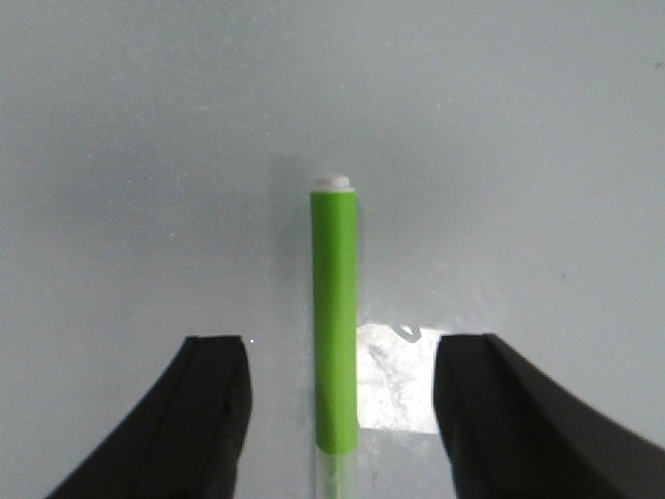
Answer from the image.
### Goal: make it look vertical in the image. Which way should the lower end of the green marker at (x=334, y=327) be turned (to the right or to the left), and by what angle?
0°

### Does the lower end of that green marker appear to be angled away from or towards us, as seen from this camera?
away from us

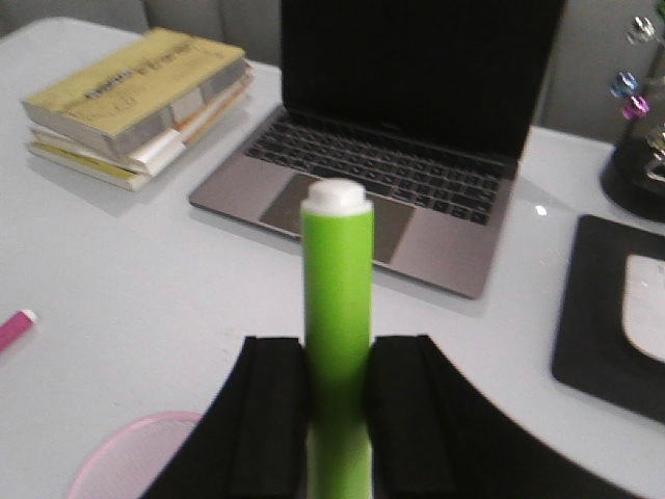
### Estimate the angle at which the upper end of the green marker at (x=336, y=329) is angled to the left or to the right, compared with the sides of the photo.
0°

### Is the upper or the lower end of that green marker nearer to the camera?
the upper end

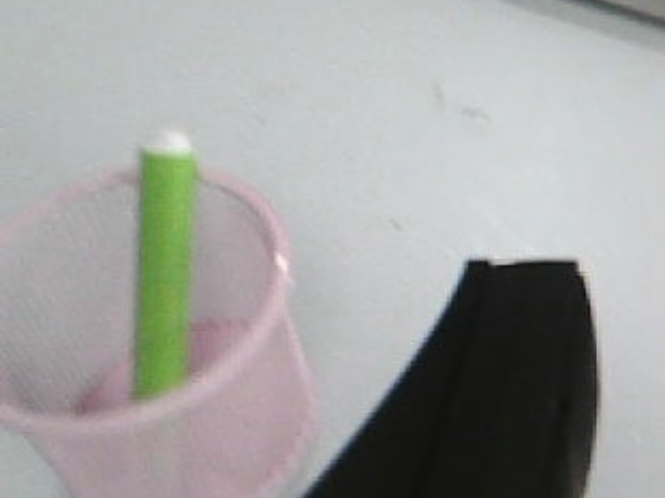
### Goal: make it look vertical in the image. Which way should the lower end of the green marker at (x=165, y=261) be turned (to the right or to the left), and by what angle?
turn it to the right by 2°

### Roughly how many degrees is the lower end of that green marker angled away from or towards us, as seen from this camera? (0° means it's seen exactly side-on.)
away from us by 34°

